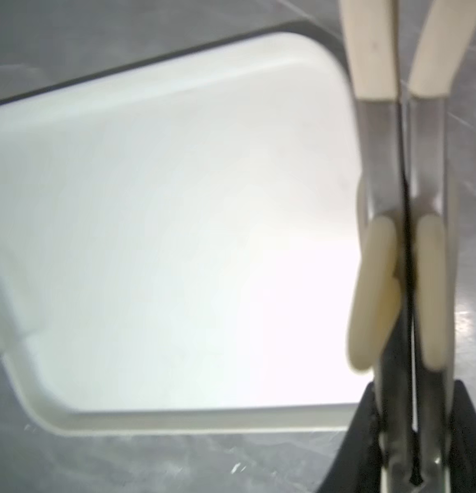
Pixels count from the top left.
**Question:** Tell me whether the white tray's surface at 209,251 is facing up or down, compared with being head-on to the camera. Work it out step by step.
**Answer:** Normal (right, down, forward): x=-0.63, y=0.22, z=-0.75
Result: down

